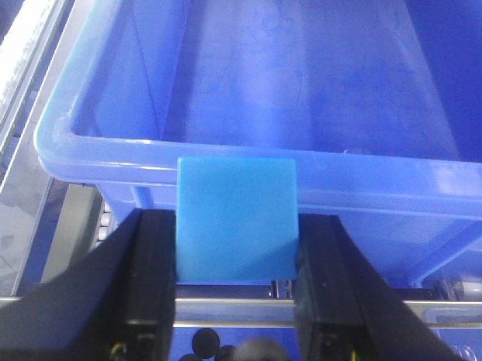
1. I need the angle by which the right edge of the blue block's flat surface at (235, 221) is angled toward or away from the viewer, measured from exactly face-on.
Away by 6 degrees.
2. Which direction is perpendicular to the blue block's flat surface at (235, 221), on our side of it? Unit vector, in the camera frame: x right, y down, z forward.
x=0.11, y=0.06, z=-0.99
